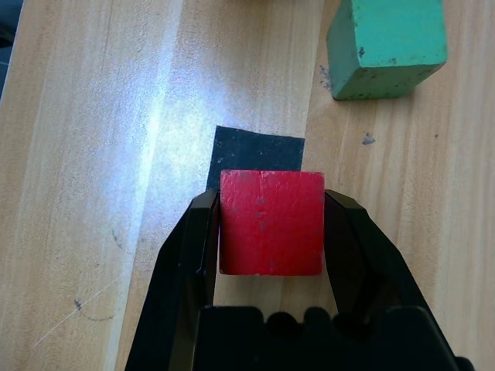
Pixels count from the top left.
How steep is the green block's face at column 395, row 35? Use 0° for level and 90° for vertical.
5°.
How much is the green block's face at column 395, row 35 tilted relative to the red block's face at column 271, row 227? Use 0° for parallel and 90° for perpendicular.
2°.
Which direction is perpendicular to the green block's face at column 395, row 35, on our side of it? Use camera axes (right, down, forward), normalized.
(0.01, -0.03, -1.00)
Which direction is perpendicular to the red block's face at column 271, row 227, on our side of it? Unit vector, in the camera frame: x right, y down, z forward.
(0.03, -0.06, -1.00)
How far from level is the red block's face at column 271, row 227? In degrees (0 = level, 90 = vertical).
4°.
